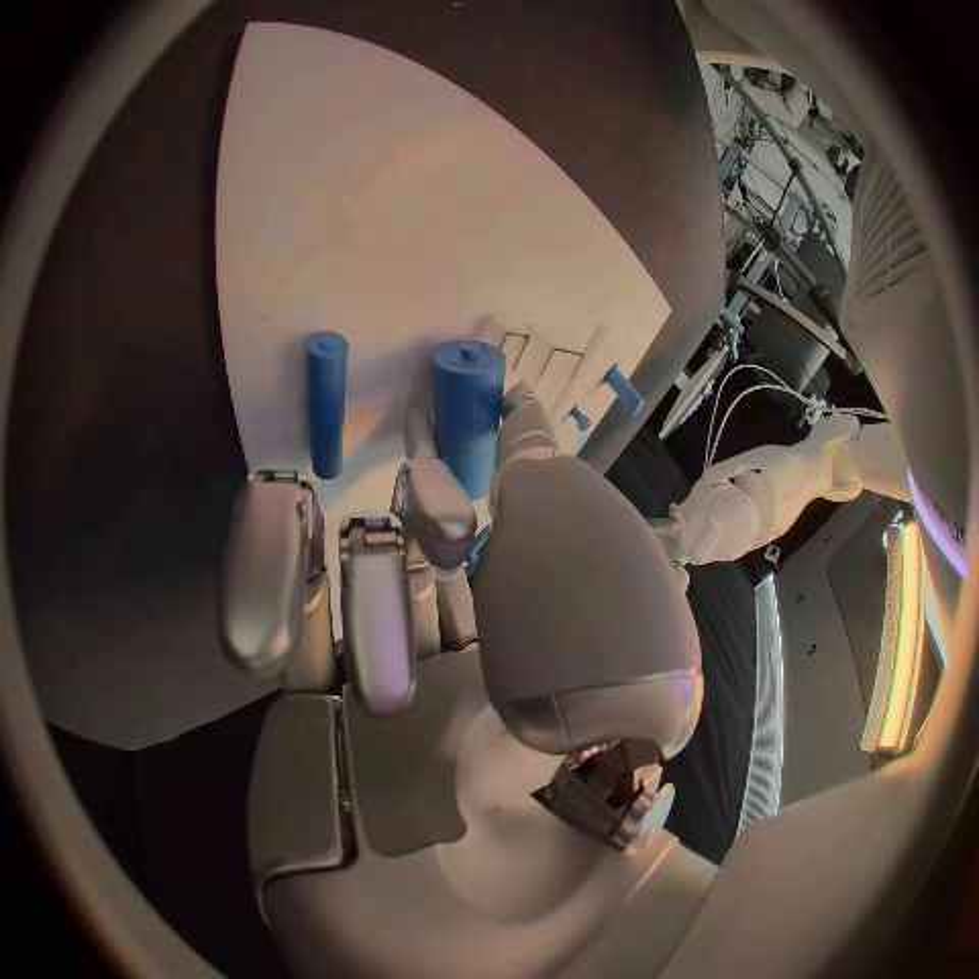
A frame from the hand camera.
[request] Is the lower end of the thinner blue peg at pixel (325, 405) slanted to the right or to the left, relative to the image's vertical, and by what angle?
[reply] 0°.
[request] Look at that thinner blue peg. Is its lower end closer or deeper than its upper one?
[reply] Deeper.
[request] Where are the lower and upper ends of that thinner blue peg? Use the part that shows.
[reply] (327, 478) and (328, 331)
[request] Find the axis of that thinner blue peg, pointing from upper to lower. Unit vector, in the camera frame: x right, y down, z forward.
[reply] (-0.38, 0.65, 0.66)
